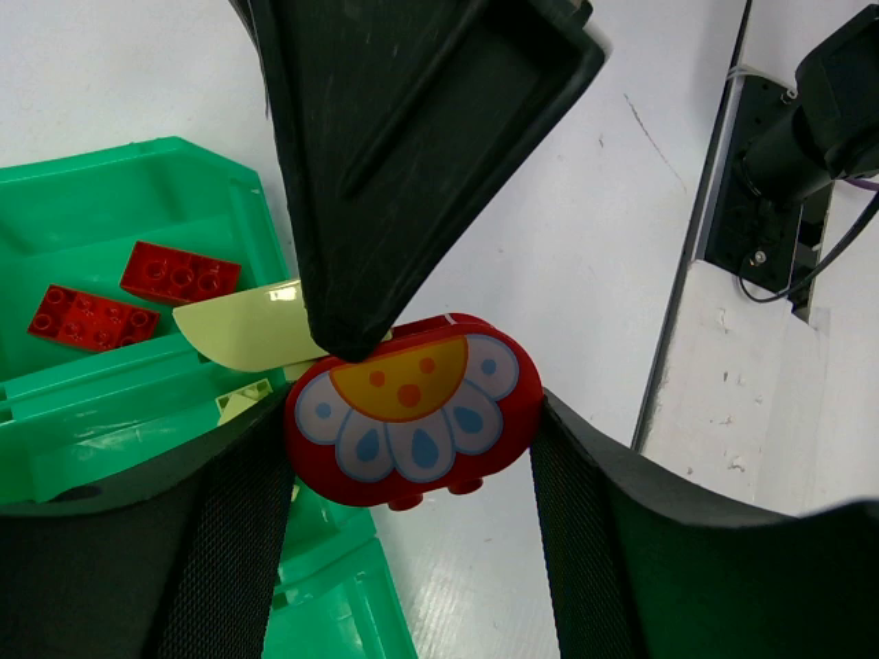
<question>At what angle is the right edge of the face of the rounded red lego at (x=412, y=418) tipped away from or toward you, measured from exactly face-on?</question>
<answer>3 degrees away</answer>
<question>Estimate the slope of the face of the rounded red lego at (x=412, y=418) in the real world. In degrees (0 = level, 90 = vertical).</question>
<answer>18 degrees</answer>
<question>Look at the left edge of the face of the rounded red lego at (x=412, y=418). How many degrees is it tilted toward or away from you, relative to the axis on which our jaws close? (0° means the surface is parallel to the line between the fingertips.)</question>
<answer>6 degrees toward</answer>
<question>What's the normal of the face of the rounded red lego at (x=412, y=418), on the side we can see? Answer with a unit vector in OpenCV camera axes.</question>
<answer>(0.11, 0.04, -0.99)</answer>
